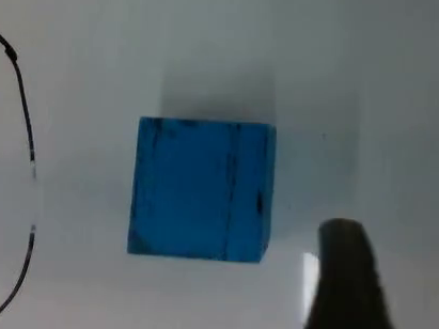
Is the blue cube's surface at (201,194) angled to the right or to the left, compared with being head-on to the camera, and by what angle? 9° left.
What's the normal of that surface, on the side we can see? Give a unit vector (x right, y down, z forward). x=-0.12, y=-0.03, z=-0.99
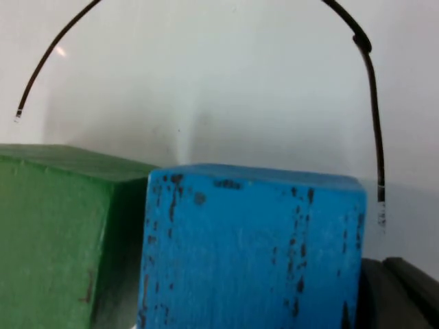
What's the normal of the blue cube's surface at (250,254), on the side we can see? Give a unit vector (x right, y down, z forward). x=-0.20, y=-0.03, z=-0.98
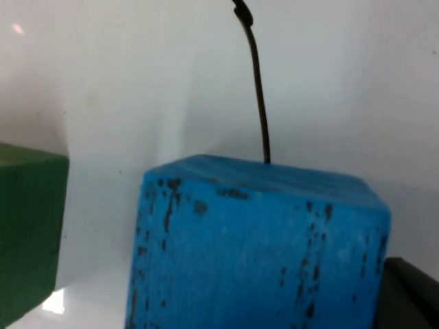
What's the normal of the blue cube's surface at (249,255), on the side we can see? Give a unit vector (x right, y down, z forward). x=-0.13, y=0.06, z=-0.99
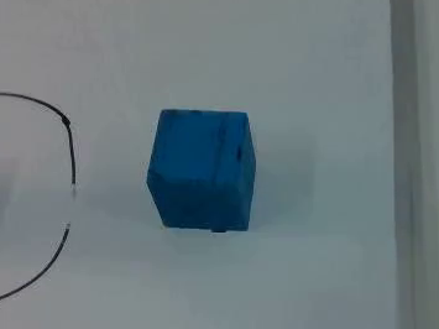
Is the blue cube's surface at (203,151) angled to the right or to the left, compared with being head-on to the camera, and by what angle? 10° left.
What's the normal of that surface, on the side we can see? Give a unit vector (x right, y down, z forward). x=-0.12, y=-0.58, z=-0.81
